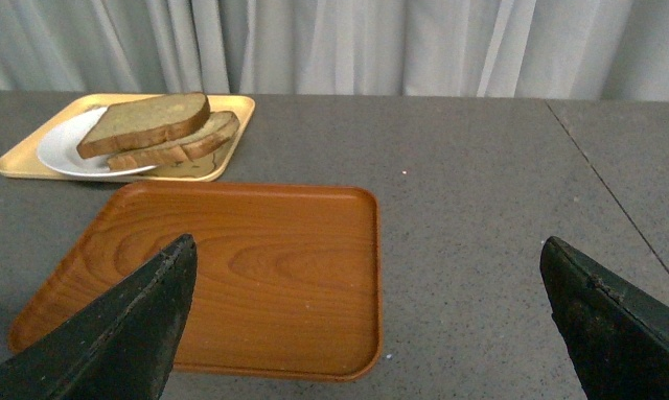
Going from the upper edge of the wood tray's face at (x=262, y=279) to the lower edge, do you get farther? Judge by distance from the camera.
no
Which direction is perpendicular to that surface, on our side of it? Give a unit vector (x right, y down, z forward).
x=-0.02, y=-0.77, z=-0.64
